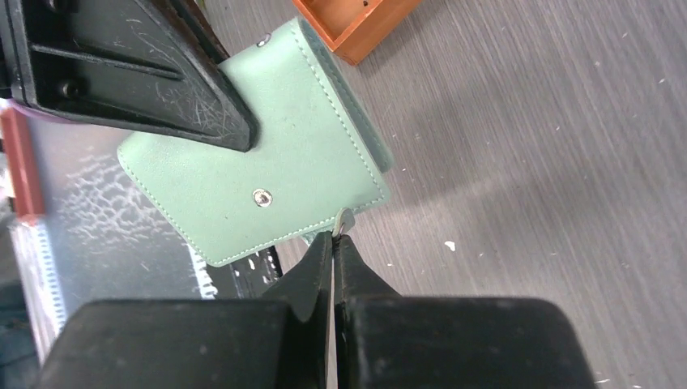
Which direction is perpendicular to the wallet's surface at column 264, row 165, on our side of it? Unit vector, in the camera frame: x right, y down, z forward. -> (-0.17, 0.42, -0.89)
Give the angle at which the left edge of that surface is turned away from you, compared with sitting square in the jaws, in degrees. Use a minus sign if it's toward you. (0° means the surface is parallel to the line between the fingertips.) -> 10
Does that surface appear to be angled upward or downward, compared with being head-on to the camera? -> downward
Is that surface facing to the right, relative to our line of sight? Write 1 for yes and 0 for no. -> 0
